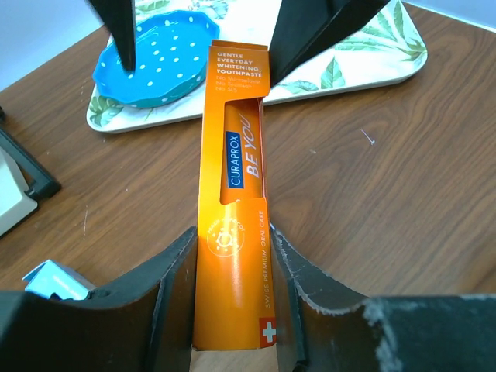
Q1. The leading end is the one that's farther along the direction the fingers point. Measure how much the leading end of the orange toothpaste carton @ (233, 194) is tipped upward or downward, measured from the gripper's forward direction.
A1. 15 deg upward.

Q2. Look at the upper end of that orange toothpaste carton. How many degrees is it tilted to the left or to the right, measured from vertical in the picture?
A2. 0 deg.

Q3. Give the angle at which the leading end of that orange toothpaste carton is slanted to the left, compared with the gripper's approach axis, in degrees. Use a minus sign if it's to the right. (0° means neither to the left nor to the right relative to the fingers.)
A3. 2

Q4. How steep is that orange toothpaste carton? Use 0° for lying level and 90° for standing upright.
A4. 3 deg.

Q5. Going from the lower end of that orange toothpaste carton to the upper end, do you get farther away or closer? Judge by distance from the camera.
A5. Farther away.

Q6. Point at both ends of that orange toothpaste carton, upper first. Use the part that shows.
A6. (232, 41) and (235, 349)

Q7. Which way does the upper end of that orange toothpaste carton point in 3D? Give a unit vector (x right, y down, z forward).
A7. [-0.03, -0.89, 0.46]

